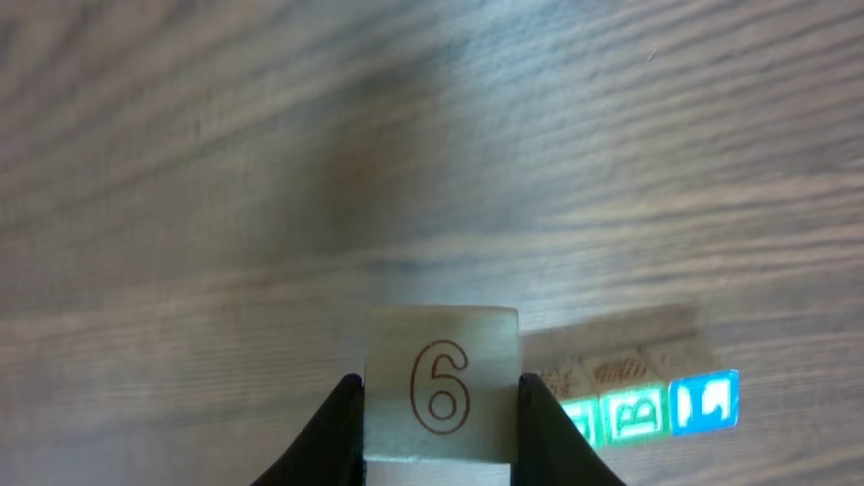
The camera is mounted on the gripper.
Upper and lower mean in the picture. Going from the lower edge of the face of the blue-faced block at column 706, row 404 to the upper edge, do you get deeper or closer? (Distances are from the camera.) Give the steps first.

Normal (right, down, forward): x=-0.01, y=0.30, z=-0.95
Result: closer

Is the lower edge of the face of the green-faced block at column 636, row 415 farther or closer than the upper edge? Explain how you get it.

Normal (right, down, forward): x=0.00, y=0.32, z=-0.95
Result: farther

